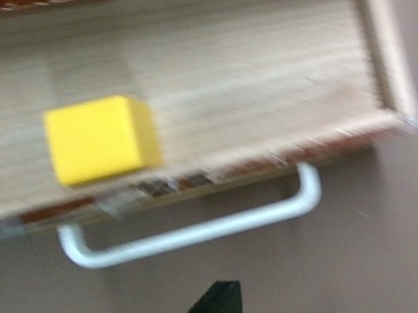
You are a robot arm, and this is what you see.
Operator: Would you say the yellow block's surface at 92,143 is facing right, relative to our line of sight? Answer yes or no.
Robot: no
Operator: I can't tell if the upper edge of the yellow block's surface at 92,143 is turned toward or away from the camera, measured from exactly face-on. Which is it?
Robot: away from the camera
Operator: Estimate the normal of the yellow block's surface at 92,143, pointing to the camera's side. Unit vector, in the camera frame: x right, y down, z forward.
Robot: [-0.24, -0.14, -0.96]
